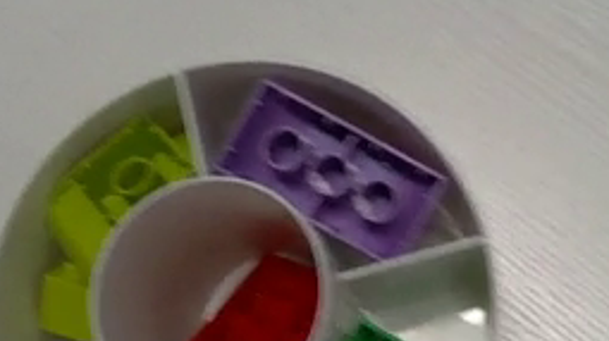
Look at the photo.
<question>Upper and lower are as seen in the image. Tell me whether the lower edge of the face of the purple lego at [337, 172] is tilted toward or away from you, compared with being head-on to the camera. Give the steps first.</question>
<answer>Normal (right, down, forward): [-0.04, -0.32, -0.95]
Result: Toward.</answer>
